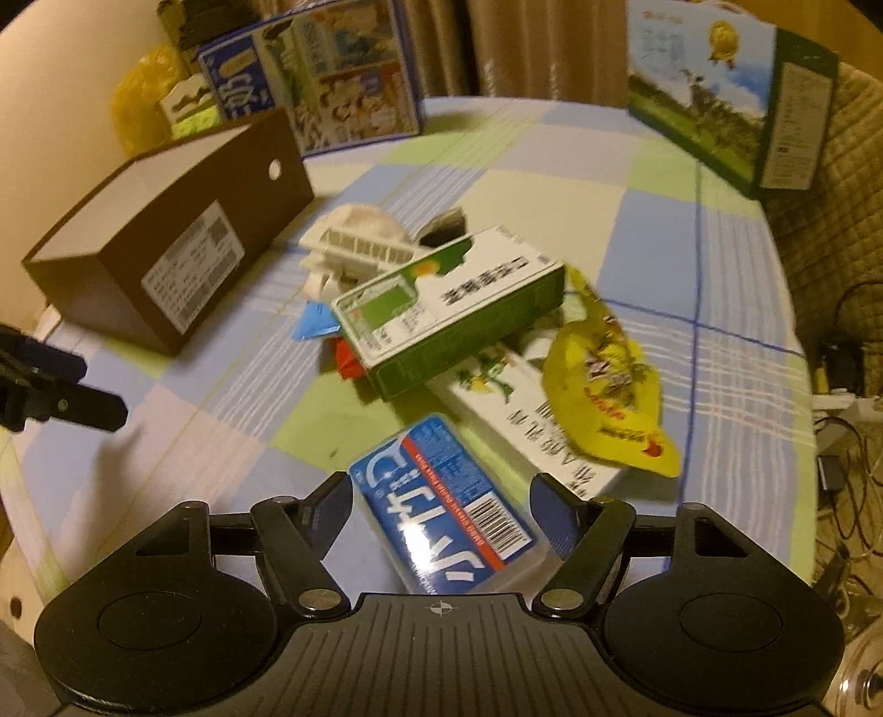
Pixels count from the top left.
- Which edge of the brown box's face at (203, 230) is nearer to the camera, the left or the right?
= Left
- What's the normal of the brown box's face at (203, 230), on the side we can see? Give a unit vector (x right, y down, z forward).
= x=0.93, y=0.17, z=-0.32
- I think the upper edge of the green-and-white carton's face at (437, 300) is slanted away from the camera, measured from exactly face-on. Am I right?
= Yes
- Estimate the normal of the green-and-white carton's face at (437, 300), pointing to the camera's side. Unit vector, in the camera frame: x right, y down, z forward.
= x=-0.14, y=-0.61, z=-0.78
